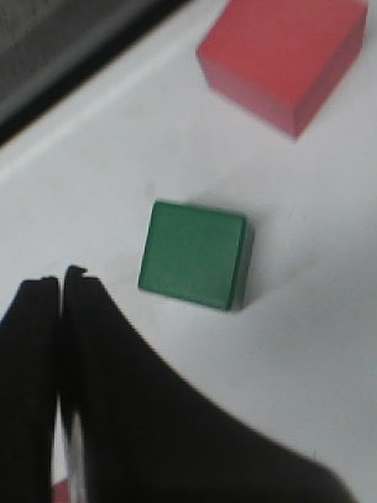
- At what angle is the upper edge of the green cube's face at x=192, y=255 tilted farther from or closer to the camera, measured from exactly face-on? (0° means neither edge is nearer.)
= 2 degrees farther.
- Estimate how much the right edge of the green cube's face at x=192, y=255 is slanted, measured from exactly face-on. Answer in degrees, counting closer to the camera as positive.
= 11
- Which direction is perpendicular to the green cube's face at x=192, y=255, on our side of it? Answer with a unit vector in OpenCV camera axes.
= [-0.19, -0.04, -0.98]
